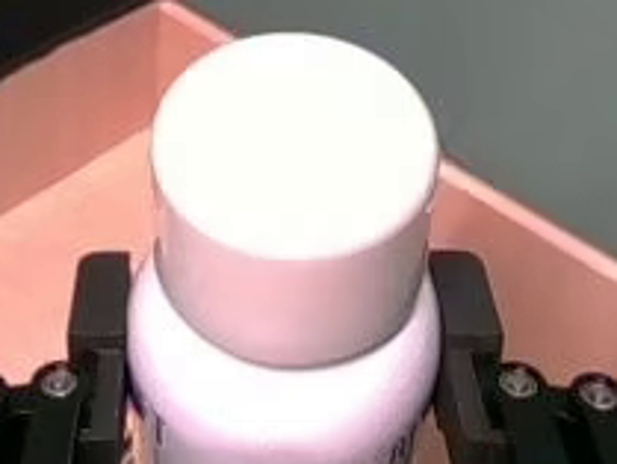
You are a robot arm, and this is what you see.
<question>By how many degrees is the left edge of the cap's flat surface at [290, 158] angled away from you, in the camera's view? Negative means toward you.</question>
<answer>-2</answer>
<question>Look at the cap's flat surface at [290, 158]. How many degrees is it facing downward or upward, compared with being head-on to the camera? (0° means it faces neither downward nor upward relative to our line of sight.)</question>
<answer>41° up</answer>
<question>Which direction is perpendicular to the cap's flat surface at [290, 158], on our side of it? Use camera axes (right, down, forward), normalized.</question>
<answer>[0.04, -0.61, -0.79]</answer>
